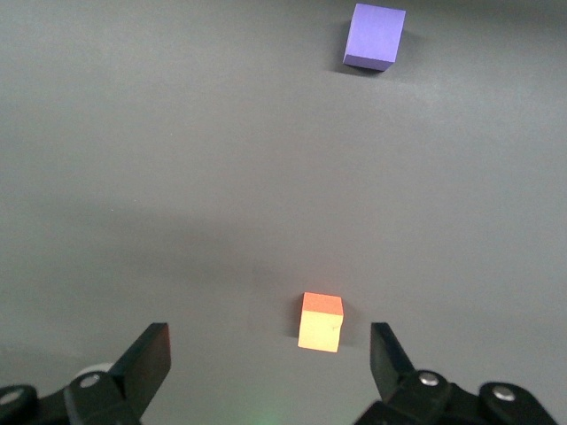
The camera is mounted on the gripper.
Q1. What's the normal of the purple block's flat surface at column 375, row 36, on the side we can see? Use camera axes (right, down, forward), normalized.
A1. [-0.16, 0.21, -0.96]

